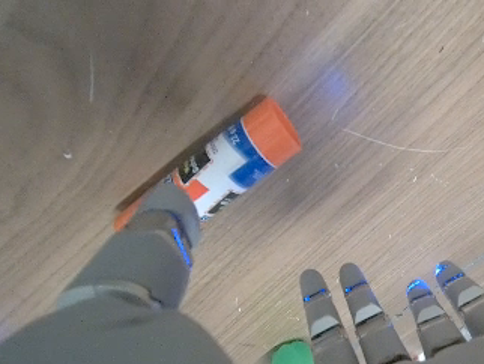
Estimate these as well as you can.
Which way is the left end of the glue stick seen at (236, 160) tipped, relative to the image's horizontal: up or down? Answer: down
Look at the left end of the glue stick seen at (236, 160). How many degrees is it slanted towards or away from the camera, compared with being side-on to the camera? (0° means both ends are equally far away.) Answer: 17 deg away
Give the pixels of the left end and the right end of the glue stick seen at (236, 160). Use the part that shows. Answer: (181, 203) and (289, 120)
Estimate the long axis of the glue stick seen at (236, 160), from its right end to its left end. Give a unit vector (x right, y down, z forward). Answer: [-0.76, 0.57, 0.31]
